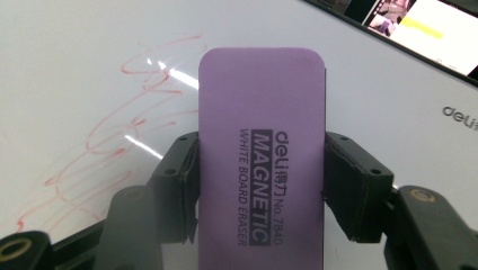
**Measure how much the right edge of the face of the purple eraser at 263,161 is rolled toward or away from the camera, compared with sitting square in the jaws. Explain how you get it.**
Normal (right, down, forward): (-0.01, -0.05, -1.00)
Line between the fingertips: (1.00, 0.01, 0.01)
Result: toward the camera by 1 deg

